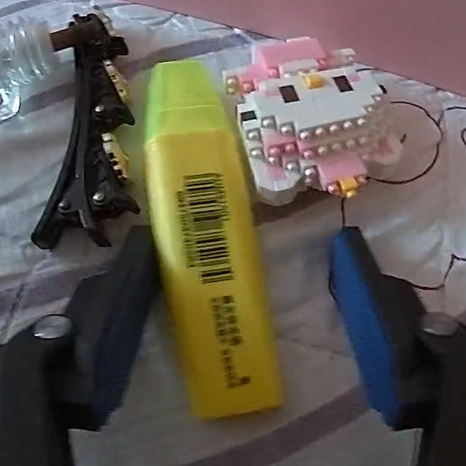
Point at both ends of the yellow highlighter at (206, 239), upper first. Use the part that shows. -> (181, 59) and (236, 417)
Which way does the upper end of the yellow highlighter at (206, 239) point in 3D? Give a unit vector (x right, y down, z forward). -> (-0.16, -0.96, 0.24)
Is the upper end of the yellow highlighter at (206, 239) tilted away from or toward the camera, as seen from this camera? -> away
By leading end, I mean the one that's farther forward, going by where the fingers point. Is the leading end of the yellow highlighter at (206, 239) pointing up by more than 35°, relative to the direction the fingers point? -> yes
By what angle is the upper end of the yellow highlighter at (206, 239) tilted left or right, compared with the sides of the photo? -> left by 9°
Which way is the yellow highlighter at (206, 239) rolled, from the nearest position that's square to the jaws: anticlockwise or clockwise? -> anticlockwise
